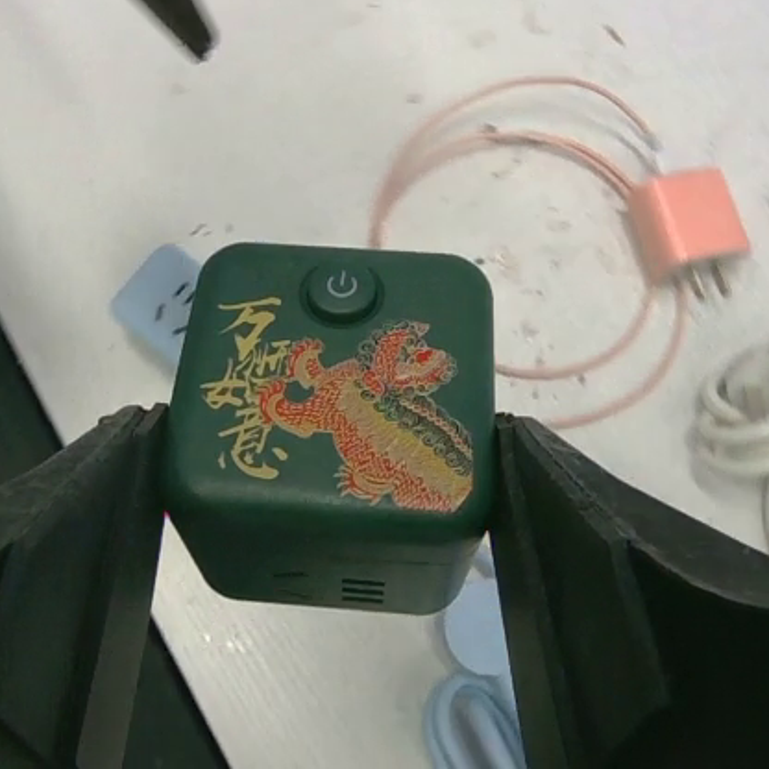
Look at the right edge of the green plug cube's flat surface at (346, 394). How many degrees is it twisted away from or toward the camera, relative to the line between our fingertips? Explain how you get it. Normal (right, down, forward): [0.03, -0.50, -0.87]
Line between the fingertips: [1.00, 0.00, 0.06]
Result: Toward by 1 degree.
